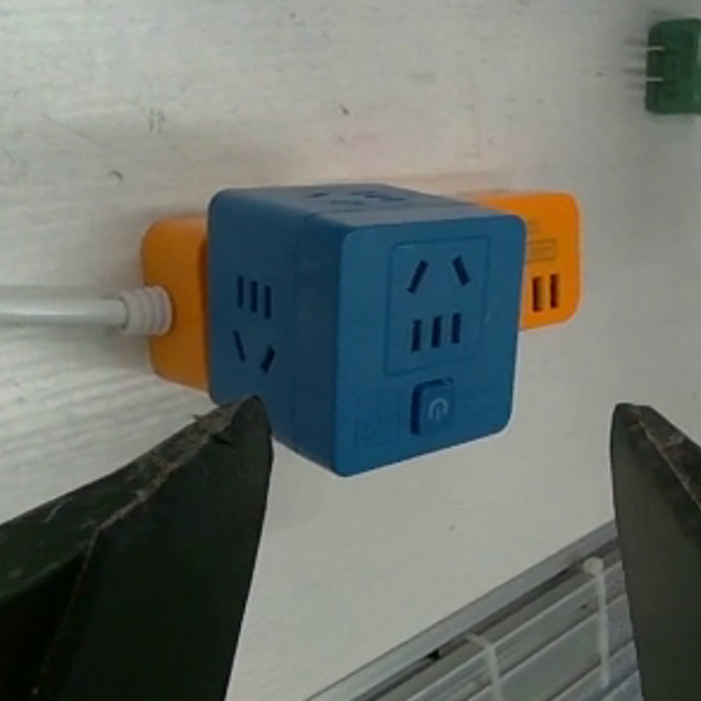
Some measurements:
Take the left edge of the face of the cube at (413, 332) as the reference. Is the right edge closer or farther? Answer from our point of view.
farther

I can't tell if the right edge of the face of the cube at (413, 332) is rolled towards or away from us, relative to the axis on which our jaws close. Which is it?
away

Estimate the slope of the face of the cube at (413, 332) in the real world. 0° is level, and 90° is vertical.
5°

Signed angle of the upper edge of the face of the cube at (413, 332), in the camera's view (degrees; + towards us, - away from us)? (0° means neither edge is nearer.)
17

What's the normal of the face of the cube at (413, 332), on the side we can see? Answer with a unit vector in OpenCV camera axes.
x=0.57, y=0.24, z=-0.78

